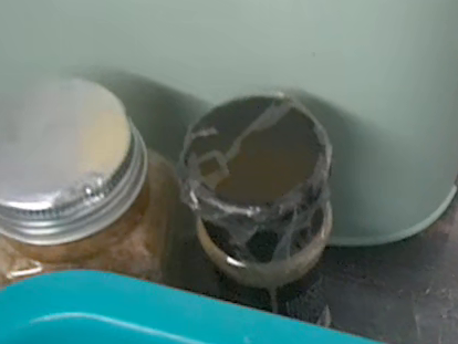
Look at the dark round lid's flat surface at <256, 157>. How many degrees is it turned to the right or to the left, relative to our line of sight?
To the left by 6°.
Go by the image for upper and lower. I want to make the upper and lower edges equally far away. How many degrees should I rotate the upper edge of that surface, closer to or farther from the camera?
Turn it closer to the camera by 36°.
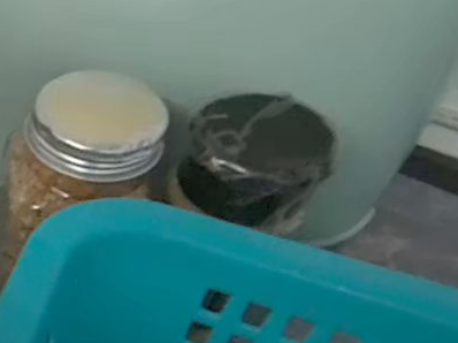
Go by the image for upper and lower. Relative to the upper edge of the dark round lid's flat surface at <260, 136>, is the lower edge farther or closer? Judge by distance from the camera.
Closer.
